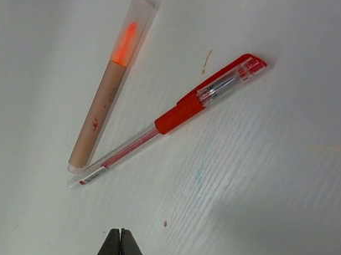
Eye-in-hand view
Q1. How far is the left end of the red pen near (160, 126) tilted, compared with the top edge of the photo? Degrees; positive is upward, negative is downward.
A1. -35

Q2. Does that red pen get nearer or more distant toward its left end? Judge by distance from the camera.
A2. more distant

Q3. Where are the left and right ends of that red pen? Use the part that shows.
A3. (71, 188) and (262, 56)

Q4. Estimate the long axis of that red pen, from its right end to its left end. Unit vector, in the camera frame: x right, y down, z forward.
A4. x=-0.77, y=0.51, z=0.38

